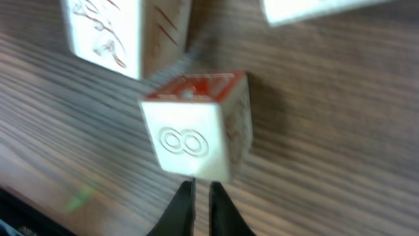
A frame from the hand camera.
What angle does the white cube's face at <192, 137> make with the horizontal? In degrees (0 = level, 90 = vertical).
4°
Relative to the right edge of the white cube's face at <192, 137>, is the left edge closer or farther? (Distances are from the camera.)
farther
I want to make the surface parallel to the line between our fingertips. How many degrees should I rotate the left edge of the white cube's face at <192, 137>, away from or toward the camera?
turn it 20° toward the camera
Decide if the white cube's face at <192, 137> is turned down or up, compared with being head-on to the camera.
down
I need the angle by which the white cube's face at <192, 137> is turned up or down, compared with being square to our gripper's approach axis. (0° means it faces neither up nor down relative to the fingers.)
5° down
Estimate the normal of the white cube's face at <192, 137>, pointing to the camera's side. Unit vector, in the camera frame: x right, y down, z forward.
[-0.33, 0.50, -0.80]
